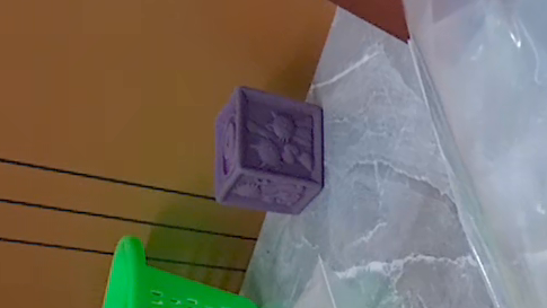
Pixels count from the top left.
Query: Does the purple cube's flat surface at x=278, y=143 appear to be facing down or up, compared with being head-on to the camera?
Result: up
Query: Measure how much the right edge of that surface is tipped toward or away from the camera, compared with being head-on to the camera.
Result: 11° away from the camera
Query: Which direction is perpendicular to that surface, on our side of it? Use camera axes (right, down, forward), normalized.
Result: [0.17, -0.34, -0.92]
